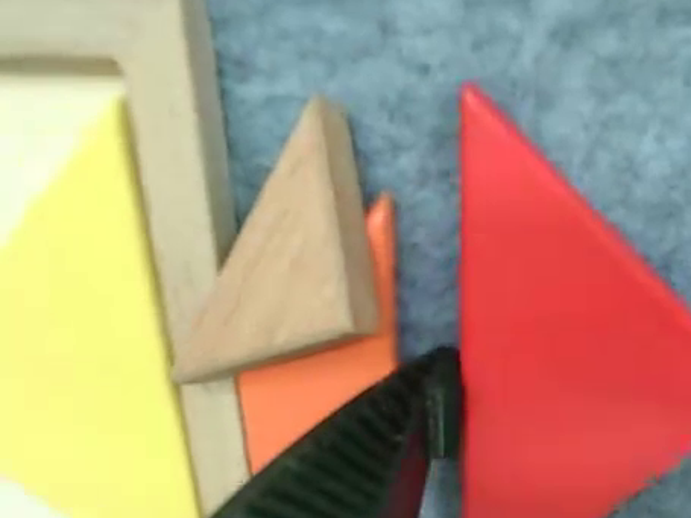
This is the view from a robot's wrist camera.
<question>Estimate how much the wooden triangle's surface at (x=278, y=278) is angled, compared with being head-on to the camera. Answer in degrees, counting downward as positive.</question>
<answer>3</answer>
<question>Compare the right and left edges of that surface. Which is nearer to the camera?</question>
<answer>Right</answer>
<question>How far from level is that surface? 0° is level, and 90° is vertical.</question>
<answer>29 deg</answer>
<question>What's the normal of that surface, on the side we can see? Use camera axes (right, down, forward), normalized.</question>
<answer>x=-0.57, y=0.01, z=-0.82</answer>
